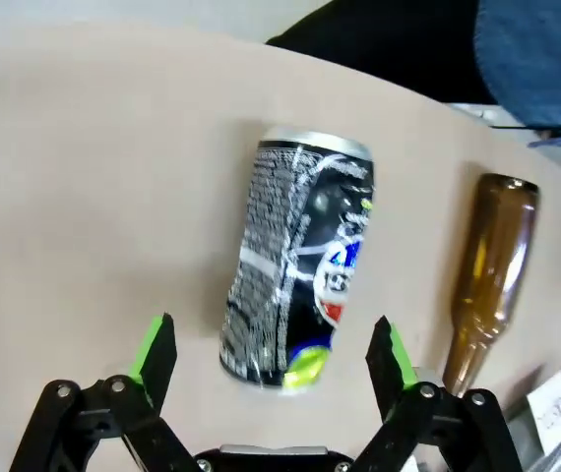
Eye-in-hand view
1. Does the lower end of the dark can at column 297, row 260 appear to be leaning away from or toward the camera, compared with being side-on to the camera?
away
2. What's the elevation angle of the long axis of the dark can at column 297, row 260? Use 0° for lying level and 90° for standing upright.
0 degrees
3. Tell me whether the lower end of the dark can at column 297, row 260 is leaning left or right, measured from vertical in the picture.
left
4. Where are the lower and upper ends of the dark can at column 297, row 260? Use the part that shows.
column 273, row 388 and column 316, row 132
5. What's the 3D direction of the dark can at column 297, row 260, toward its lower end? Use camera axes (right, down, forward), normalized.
(-0.15, 0.97, 0.17)
